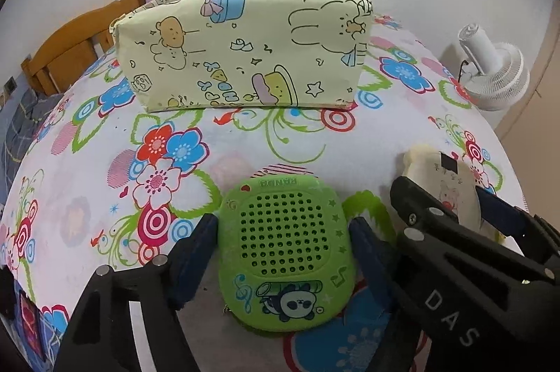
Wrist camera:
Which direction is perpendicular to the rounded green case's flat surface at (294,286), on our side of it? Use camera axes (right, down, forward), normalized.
x=-0.02, y=-0.50, z=-0.86

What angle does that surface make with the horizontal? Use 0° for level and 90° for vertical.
1°

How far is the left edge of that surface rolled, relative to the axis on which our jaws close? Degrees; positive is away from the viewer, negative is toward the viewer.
1

